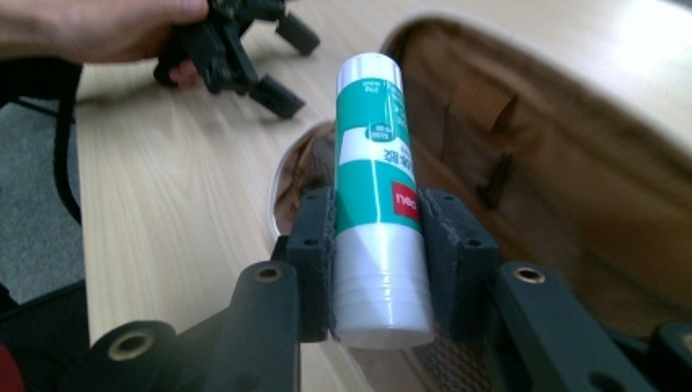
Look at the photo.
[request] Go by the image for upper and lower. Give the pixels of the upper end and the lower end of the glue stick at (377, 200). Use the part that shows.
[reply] (368, 53) and (385, 348)
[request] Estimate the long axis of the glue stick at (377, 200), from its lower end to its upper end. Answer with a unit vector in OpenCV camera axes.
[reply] (0.00, -0.83, 0.56)
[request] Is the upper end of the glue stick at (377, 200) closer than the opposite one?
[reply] nope
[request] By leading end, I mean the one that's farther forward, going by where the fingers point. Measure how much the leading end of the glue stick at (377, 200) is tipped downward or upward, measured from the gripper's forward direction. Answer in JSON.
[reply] {"direction": "up", "degrees": 39}
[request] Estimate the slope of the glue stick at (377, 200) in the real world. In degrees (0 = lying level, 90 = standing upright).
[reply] 3°
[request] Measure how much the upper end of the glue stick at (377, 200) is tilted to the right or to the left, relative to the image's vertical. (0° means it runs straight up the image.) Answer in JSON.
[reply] {"direction": "left", "degrees": 3}
